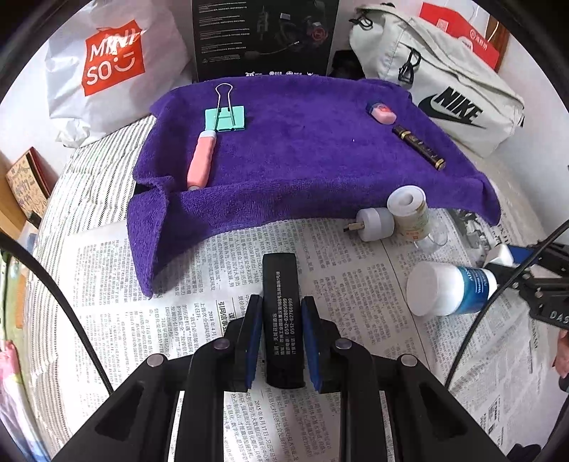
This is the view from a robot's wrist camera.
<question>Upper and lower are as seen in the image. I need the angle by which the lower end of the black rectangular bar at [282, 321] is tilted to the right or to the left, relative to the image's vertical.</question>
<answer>Right by 2 deg.</answer>
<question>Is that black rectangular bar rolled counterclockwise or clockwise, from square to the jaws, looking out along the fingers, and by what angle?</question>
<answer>CCW by 3 deg.</answer>
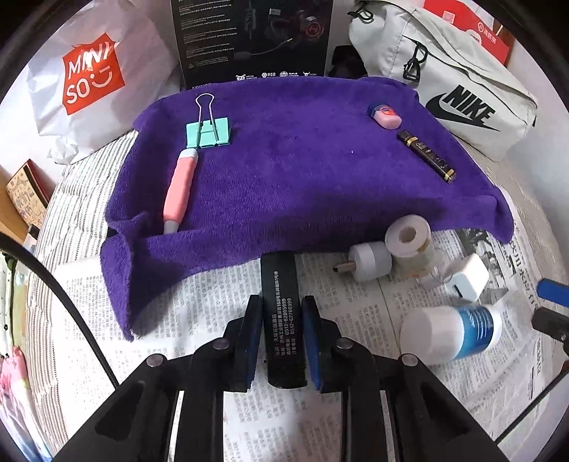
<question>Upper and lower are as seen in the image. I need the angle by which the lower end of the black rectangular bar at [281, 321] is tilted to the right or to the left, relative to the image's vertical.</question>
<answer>Right by 4 deg.</answer>
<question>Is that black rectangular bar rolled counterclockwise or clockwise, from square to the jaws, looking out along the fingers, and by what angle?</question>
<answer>CCW by 5 deg.</answer>
